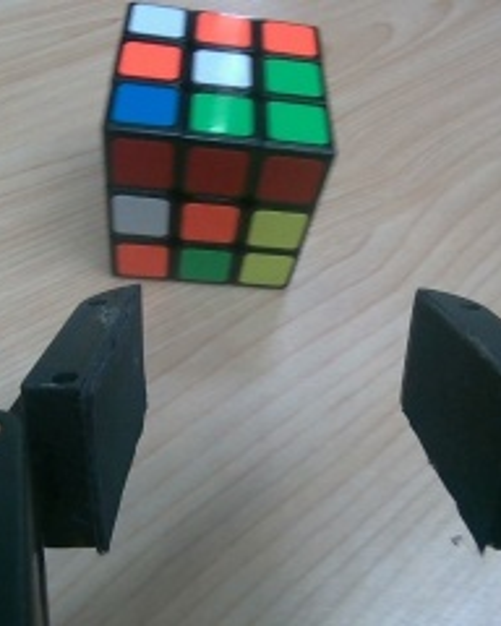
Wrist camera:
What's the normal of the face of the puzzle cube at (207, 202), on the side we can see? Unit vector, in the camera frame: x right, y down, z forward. (0.01, 0.82, -0.57)
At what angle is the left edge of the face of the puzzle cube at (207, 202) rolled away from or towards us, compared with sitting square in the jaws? 1° away from us.
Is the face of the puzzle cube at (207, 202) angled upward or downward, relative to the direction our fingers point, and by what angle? 38° downward.
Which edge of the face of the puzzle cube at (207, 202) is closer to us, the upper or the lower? The upper edge.
